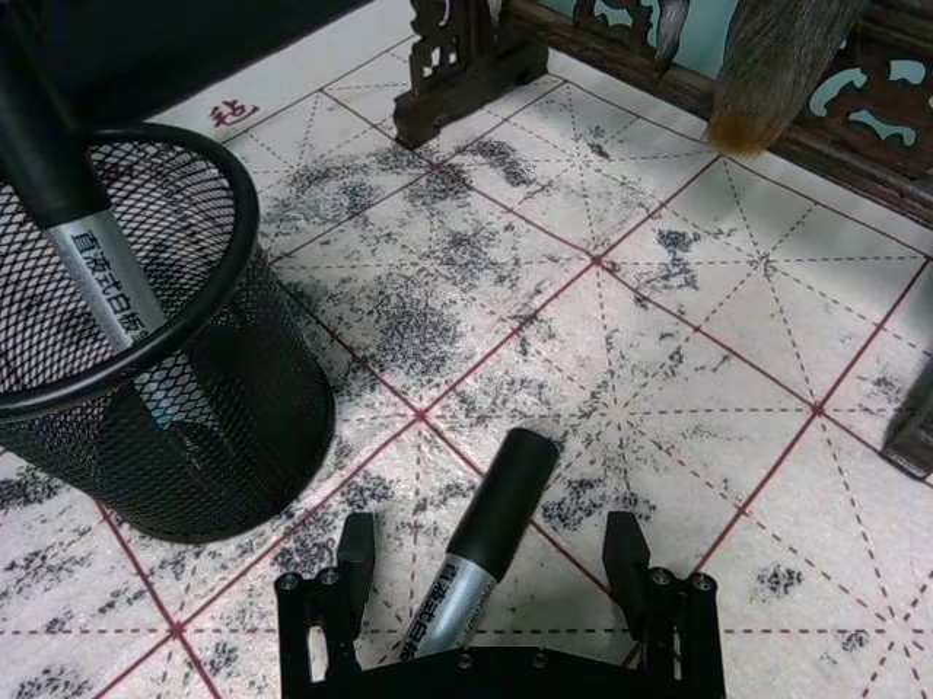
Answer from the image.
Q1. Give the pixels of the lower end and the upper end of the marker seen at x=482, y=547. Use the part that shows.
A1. x=419, y=671 and x=539, y=435

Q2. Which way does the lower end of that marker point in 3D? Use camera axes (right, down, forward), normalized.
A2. [-0.47, 0.76, -0.45]

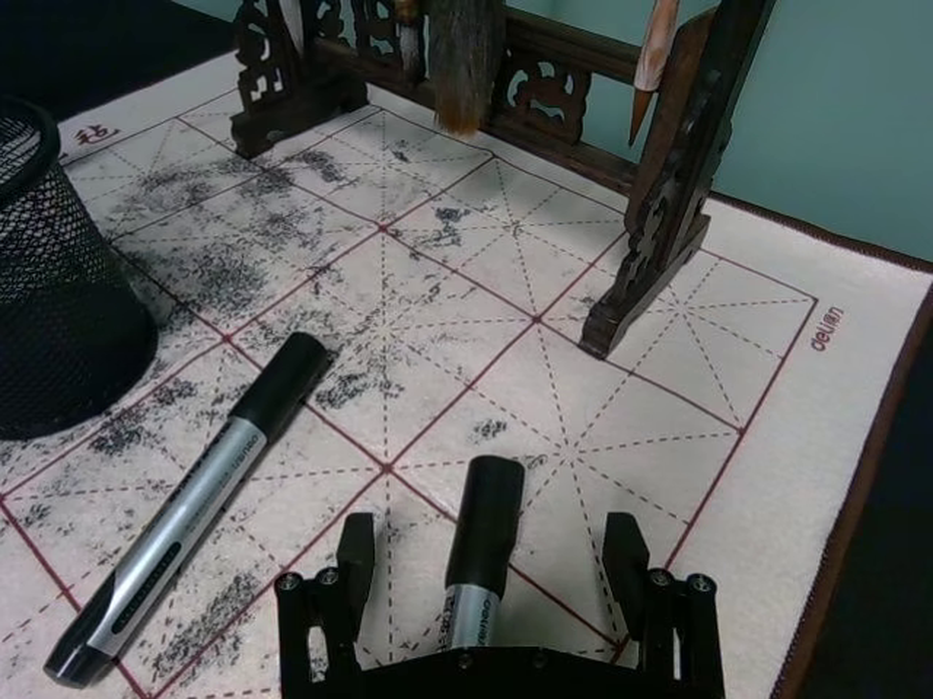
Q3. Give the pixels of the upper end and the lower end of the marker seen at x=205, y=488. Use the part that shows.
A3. x=318, y=340 and x=58, y=680

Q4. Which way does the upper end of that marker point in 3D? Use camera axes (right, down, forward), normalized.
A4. [0.38, -0.70, 0.60]

